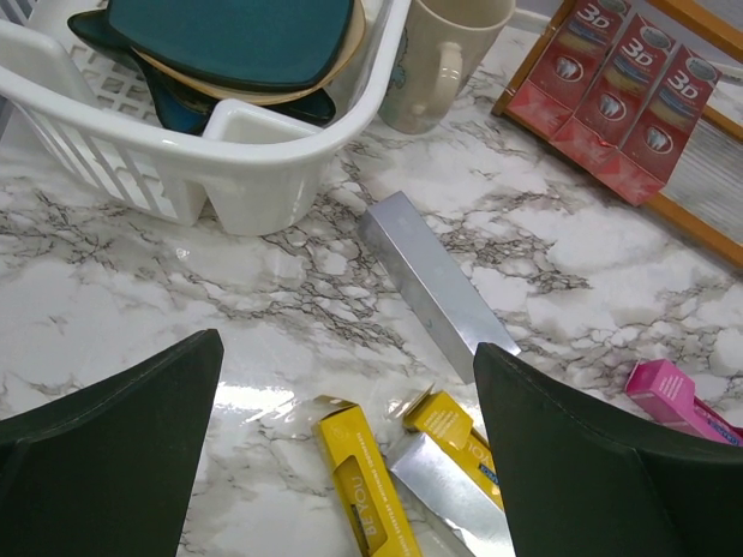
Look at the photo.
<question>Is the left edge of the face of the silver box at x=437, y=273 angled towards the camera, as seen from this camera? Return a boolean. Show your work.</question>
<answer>Normal (right, down, forward): x=0.20, y=-0.33, z=-0.92
Result: True</answer>
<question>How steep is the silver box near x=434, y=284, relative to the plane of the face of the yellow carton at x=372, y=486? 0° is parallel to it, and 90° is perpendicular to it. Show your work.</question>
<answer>Ends: lower x=492, y=369; upper x=377, y=202
Axis, upper to lower (right, down, forward): x=0.55, y=0.82, z=-0.16
Other normal: x=0.17, y=-0.32, z=-0.93
Result: 1 deg</answer>
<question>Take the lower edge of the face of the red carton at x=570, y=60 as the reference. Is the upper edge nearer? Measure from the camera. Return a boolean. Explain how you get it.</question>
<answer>Normal (right, down, forward): x=0.20, y=-0.35, z=-0.92
Result: False</answer>
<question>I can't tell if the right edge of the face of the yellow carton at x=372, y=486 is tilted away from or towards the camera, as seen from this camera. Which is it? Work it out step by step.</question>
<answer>Normal (right, down, forward): x=0.17, y=-0.32, z=-0.93
Result: Away</answer>
